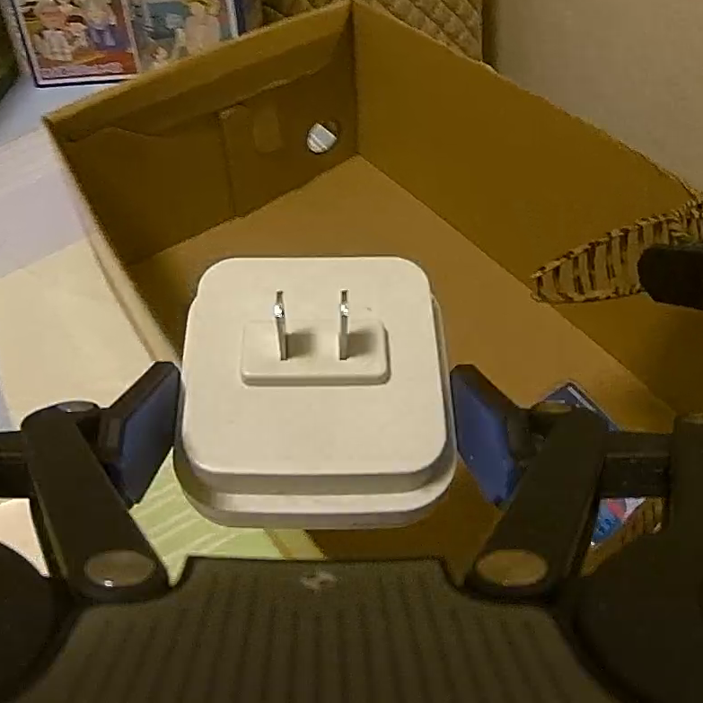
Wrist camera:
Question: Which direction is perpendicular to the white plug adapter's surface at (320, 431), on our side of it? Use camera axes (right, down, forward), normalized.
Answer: (0.02, -0.51, -0.86)

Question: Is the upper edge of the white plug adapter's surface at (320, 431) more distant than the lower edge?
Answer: Yes.

